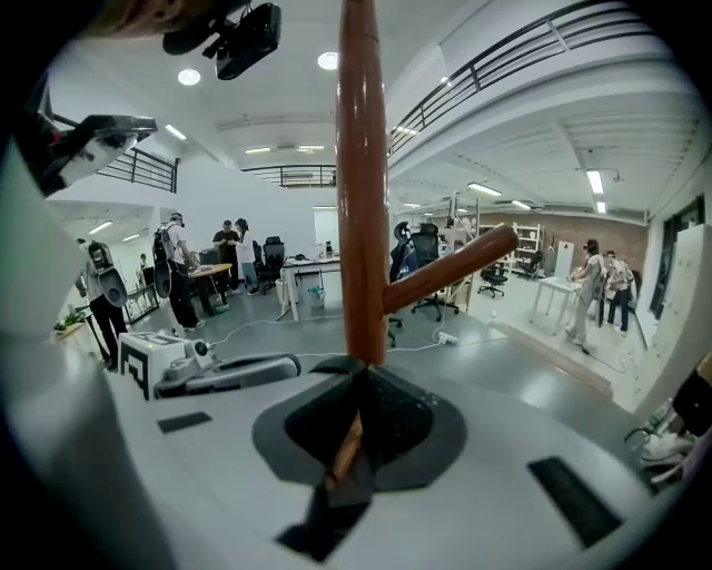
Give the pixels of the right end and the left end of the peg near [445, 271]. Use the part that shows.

[516, 233] and [380, 303]

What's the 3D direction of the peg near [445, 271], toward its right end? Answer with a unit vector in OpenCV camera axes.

[0.74, -0.44, -0.51]

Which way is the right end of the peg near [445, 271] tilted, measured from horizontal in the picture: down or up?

up

